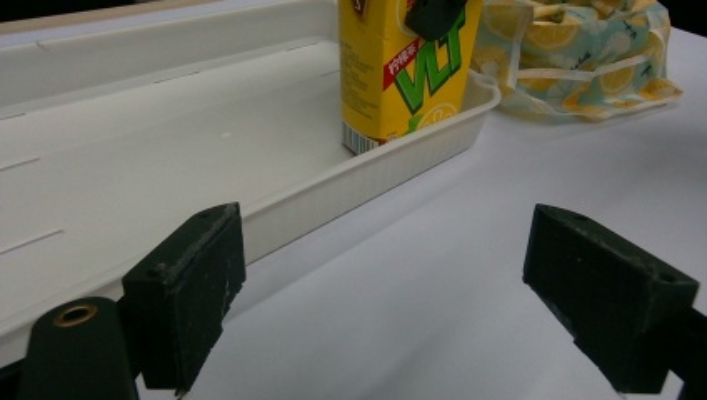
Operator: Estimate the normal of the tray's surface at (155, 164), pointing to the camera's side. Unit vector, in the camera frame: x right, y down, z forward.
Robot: x=0.09, y=-0.66, z=-0.75
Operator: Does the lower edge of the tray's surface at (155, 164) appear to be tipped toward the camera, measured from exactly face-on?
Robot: yes
